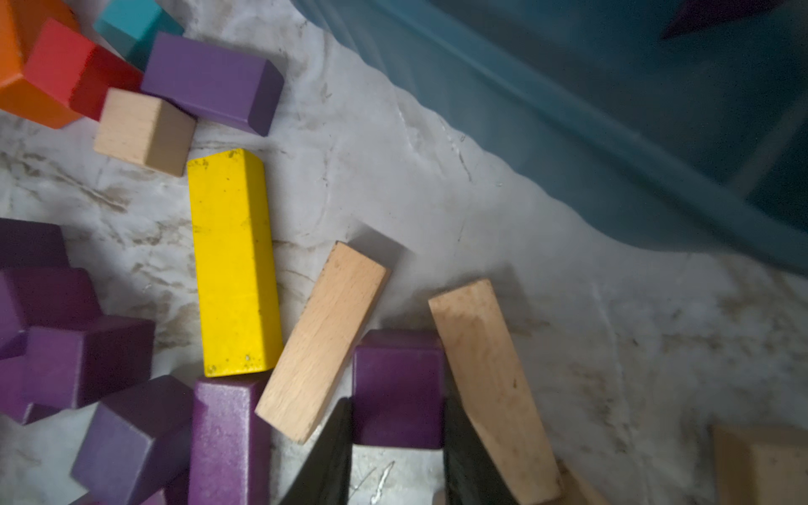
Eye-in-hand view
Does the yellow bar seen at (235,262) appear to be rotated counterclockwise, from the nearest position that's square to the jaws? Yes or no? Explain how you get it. Ends: upper (225,148); lower (245,376)
Axis, lower to upper (right, down, forward): [-0.14, -0.99, 0.07]
Fingers: [-0.01, -0.45, 0.89]
Result: Yes
